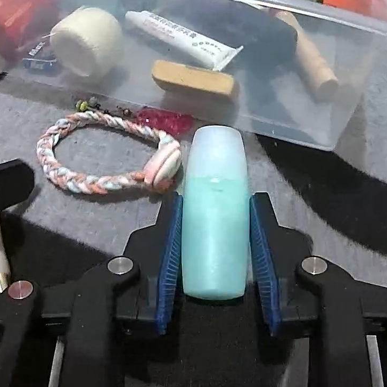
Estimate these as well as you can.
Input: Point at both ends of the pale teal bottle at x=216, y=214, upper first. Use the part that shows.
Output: x=215, y=125 and x=218, y=301
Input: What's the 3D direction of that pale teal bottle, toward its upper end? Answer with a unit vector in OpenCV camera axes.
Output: x=0.02, y=-0.91, z=0.42
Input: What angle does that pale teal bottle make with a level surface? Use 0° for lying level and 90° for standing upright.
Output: 5 degrees.
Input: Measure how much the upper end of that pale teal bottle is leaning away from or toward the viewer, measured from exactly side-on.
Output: 23 degrees away from the viewer.
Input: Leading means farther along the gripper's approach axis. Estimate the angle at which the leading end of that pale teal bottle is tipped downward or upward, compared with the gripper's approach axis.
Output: 38 degrees upward.
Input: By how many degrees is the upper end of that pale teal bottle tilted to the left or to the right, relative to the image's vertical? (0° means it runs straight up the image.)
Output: 1 degree to the left.
